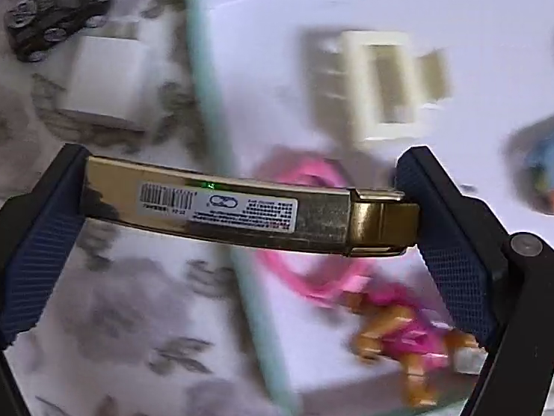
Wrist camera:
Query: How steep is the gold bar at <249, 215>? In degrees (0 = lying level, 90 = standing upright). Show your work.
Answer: Ends: right <417, 227>; left <83, 185>
Axis, left to right (right, down, forward): x=0.99, y=0.11, z=-0.01
Up: x=-0.10, y=-0.02, z=-1.00
Result: 5°.
